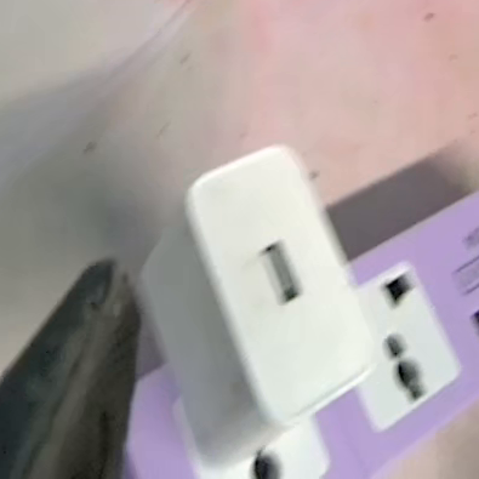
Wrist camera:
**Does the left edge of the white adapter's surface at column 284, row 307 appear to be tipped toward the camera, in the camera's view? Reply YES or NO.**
YES

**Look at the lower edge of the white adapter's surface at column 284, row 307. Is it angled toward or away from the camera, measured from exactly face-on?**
Toward.

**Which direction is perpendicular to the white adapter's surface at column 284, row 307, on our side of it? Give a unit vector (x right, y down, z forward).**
[0.28, -0.33, -0.90]

